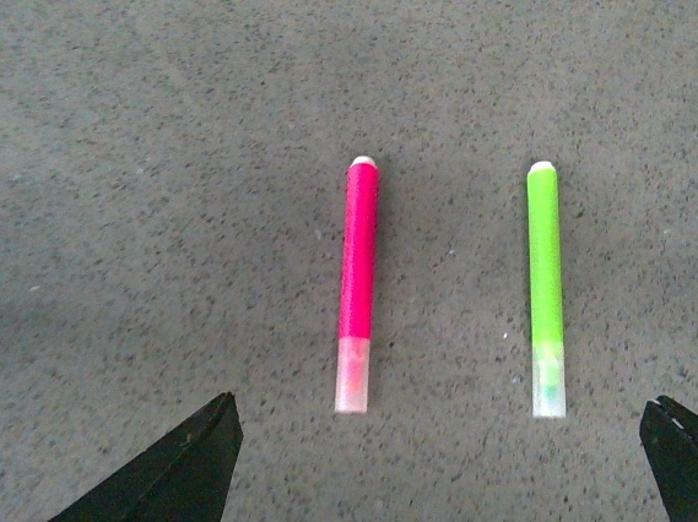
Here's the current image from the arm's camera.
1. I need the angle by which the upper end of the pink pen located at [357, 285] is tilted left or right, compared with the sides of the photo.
Right by 3 degrees.
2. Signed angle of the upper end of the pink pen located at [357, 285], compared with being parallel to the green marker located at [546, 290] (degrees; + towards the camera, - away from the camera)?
-2
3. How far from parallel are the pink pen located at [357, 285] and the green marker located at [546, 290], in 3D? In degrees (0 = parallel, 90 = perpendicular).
2 degrees.
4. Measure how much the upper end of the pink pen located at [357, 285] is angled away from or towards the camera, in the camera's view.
Away from the camera by 15 degrees.
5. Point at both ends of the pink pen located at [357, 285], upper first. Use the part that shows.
[365, 157] and [349, 412]
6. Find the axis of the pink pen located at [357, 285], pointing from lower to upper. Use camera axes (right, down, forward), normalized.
[0.06, -0.95, 0.29]
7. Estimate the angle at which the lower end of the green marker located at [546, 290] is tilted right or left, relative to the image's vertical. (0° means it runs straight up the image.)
Right by 2 degrees.
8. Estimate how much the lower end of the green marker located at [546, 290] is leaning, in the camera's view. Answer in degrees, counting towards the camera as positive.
12
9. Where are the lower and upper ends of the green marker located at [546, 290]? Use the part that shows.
[550, 417] and [541, 162]
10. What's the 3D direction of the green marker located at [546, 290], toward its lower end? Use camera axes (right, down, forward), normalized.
[-0.05, 0.96, -0.26]
